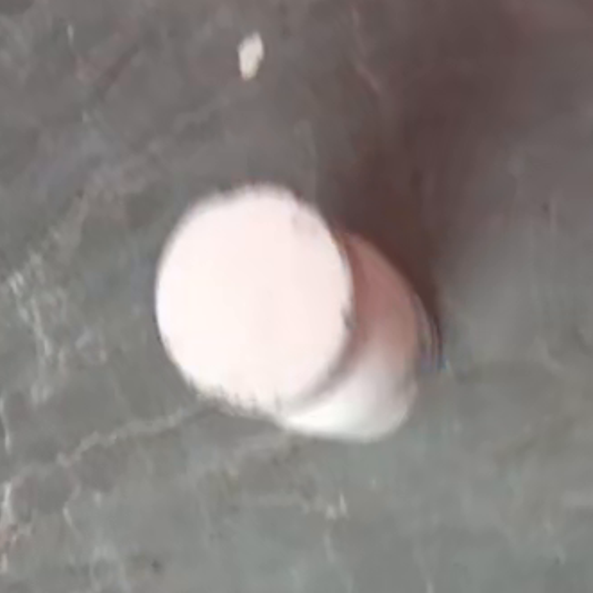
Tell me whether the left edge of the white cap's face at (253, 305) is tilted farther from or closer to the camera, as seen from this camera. farther
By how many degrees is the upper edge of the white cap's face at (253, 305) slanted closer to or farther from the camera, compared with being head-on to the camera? 7° farther
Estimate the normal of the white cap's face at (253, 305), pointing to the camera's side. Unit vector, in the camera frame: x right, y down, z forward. [-0.27, -0.13, -0.95]
